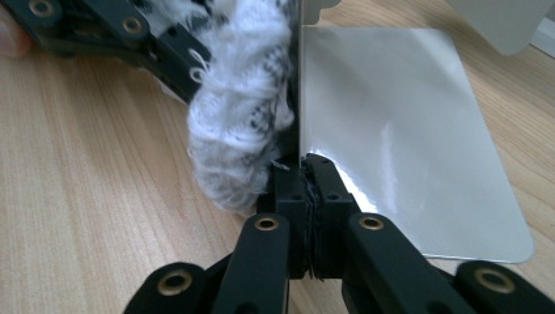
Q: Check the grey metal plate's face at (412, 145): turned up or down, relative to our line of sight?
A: up
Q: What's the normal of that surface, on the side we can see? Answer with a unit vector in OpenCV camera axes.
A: x=-0.02, y=-0.53, z=-0.85
